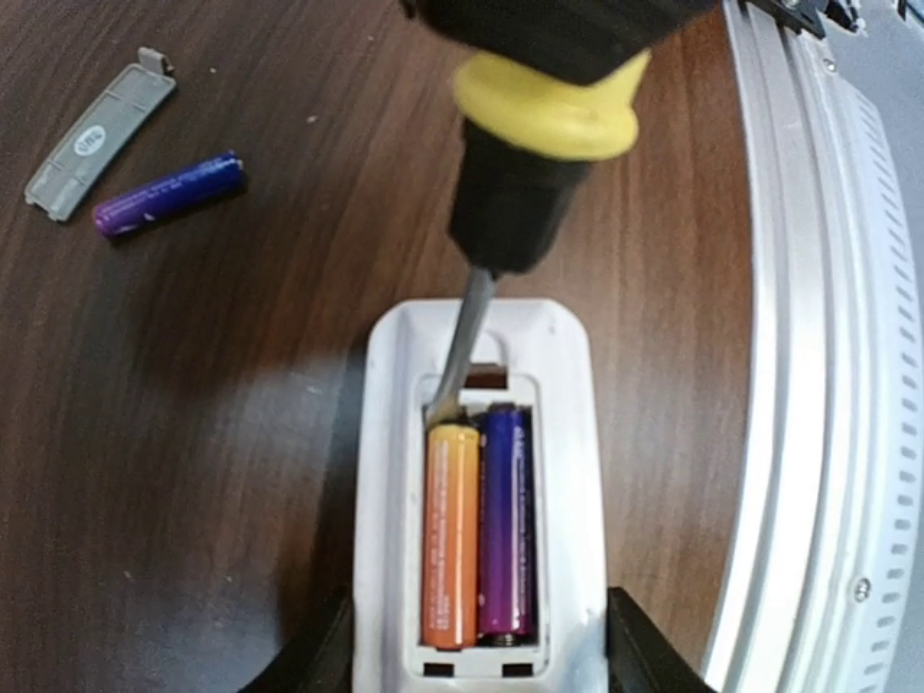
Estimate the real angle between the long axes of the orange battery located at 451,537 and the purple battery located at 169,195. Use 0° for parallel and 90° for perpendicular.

62 degrees

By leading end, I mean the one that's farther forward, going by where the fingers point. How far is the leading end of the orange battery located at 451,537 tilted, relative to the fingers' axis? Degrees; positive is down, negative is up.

-42

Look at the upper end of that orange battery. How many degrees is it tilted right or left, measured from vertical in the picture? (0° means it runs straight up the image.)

1 degree right

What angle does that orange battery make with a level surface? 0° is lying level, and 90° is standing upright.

12 degrees

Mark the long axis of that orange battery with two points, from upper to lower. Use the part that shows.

453,425 and 450,649

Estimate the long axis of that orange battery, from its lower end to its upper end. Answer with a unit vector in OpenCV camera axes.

x=0.02, y=-0.91, z=0.42

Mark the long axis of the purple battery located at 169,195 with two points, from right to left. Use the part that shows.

243,167 and 96,227

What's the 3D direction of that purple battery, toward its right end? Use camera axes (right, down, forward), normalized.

x=0.89, y=-0.36, z=0.30

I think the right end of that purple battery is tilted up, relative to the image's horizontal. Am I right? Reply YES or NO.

YES

